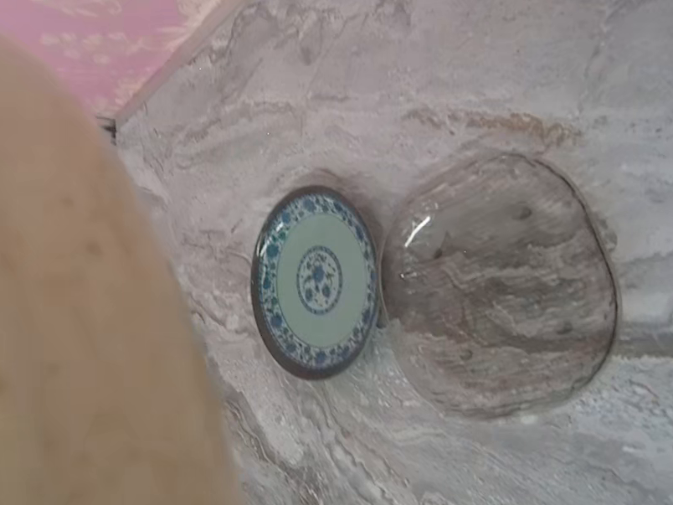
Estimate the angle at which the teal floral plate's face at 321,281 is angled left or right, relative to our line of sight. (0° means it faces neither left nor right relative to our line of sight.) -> left by 45 deg
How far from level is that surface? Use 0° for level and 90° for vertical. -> 0 deg
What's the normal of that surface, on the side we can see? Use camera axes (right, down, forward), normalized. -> (-0.69, -0.02, -0.72)
